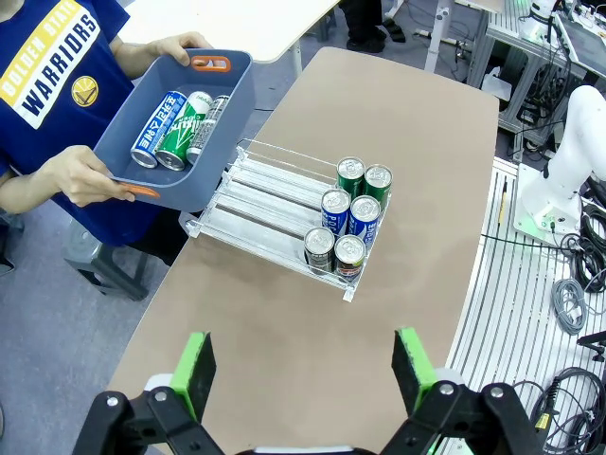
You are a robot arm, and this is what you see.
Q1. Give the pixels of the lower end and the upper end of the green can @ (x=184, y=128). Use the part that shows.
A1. (x=165, y=166) and (x=203, y=91)

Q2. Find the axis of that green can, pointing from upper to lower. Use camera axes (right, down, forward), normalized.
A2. x=-0.28, y=0.91, z=-0.29

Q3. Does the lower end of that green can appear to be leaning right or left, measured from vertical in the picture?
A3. Left

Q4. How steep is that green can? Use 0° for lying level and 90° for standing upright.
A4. 8°

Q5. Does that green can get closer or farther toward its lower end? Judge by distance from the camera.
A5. Closer

